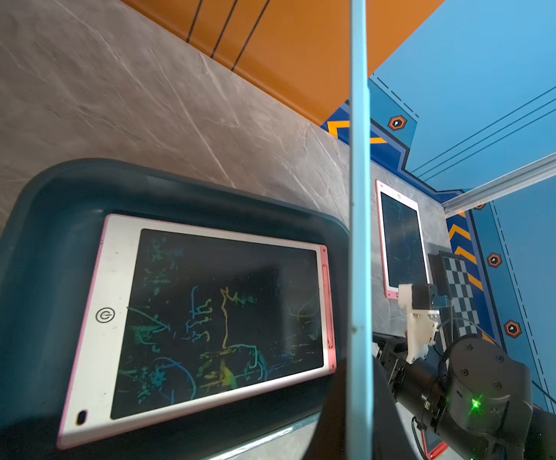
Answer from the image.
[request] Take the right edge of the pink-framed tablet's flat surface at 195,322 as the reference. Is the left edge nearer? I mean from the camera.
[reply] yes
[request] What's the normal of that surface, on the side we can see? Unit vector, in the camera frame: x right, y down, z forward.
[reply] [0.46, -0.31, -0.84]
